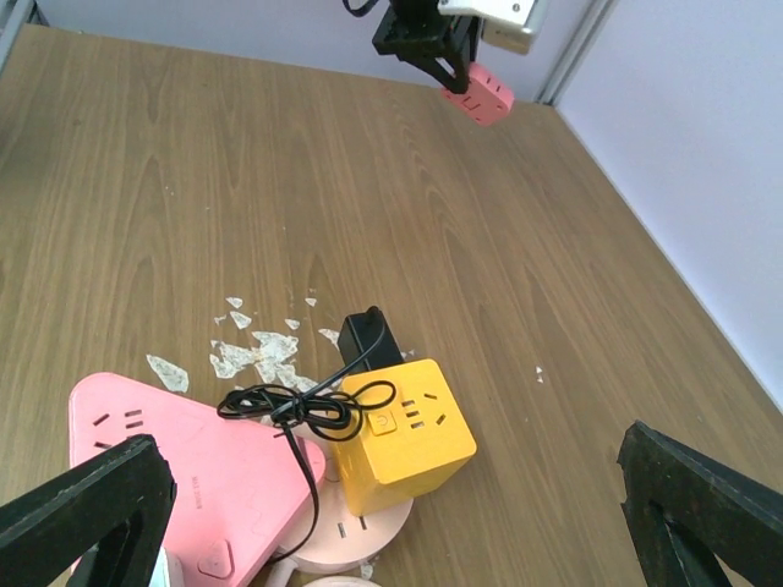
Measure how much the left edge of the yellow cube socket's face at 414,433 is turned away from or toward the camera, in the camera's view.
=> 21° toward the camera
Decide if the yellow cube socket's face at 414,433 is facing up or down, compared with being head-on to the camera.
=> up
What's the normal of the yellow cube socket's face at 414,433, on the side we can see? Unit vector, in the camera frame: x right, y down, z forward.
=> [0.29, -0.62, -0.73]
